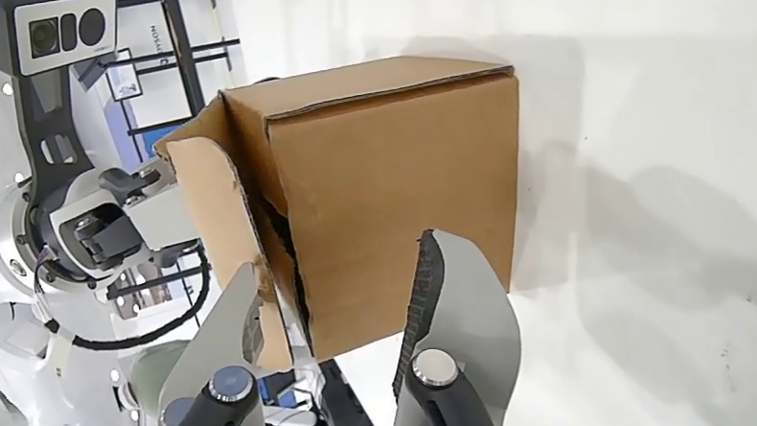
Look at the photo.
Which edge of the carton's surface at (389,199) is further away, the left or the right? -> the right edge
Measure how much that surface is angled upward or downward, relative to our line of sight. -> 19° downward
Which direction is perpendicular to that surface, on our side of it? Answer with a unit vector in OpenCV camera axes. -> [0.45, 0.31, -0.84]
